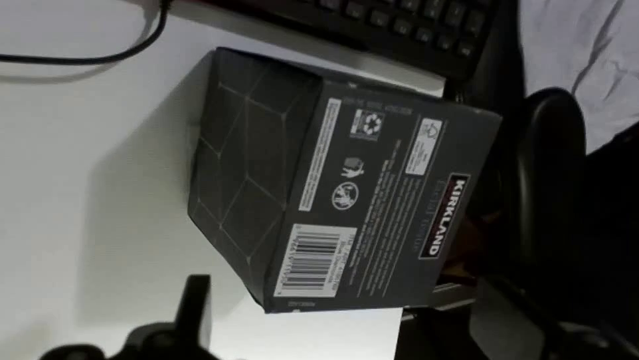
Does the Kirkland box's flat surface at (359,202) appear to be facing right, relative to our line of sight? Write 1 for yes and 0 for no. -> 1
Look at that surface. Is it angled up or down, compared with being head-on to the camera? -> Down.
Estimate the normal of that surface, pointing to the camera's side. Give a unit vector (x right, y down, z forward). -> x=0.48, y=0.36, z=-0.80
